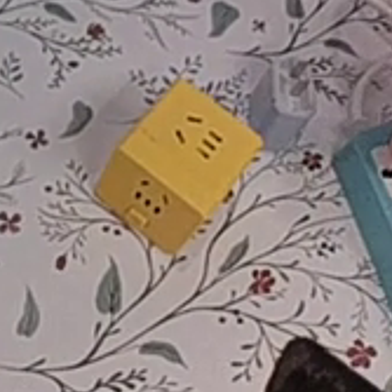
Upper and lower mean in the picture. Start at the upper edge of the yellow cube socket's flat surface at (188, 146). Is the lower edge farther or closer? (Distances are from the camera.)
Closer
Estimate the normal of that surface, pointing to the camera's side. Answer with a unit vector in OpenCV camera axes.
[0.30, -0.40, -0.86]
